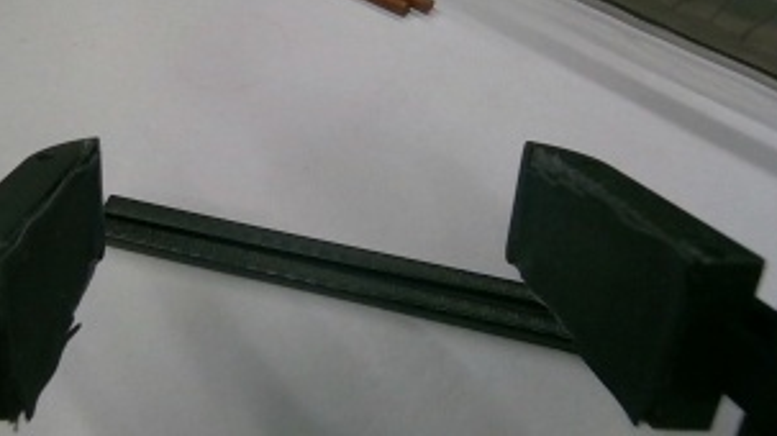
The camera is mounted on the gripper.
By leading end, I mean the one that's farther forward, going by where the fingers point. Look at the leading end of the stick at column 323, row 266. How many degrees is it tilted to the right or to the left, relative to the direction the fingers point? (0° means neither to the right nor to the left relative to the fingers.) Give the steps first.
Ends: left column 103, row 217; right column 576, row 320
Axis, right to left (right, down, forward): [-0.98, -0.17, 0.01]
Fingers: [-0.23, -0.44, 0.87]
Result: left by 72 deg
